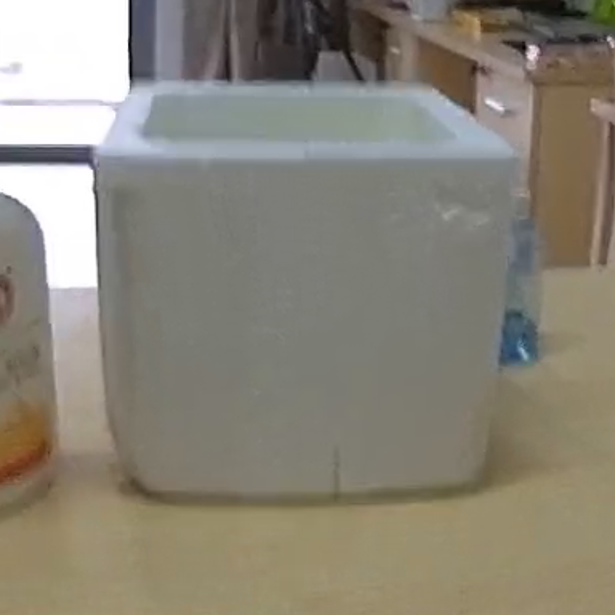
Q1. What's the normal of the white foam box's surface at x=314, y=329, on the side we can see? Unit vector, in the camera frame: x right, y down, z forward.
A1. [0.10, 0.37, -0.92]

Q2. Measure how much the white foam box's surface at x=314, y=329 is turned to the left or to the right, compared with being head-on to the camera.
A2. 6 degrees to the right.

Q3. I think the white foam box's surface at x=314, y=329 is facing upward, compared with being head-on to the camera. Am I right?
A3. No.

